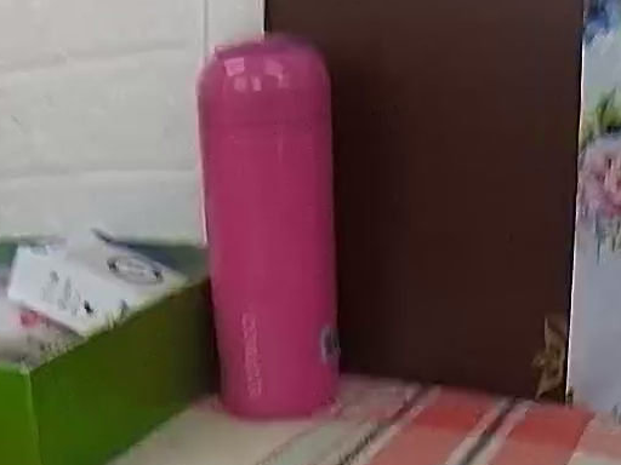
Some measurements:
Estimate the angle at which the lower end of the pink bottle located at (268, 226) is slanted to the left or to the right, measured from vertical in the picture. Right by 3 deg.
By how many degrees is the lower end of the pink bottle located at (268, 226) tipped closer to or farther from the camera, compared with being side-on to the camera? Farther by 14 deg.
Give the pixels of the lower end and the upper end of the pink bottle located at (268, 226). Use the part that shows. (280, 417) and (262, 38)
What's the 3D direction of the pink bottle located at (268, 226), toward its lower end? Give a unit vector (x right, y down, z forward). (0.04, 0.97, 0.24)
